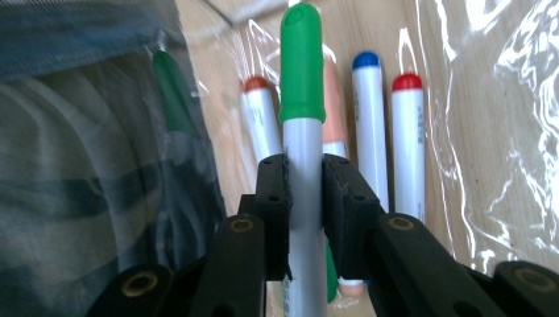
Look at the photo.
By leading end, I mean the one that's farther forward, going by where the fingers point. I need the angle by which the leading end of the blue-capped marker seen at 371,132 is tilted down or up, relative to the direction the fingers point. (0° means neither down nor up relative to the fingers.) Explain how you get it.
Ends: upper 363,51; lower 379,211
Axis, lower to upper (right, down, forward): [-0.09, -1.00, 0.01]
Fingers: [-0.01, -0.31, 0.95]
Result: up by 71 degrees

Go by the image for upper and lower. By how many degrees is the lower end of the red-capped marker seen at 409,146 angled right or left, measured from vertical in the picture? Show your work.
Ends: lower 409,220; upper 408,72
Result: 0 degrees

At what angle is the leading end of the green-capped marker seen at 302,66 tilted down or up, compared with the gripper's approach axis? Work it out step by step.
Ends: upper 298,3; lower 305,123
Axis, lower to upper (right, down, forward): [-0.05, -1.00, 0.06]
Fingers: [-0.01, -0.31, 0.95]
Result: up by 69 degrees

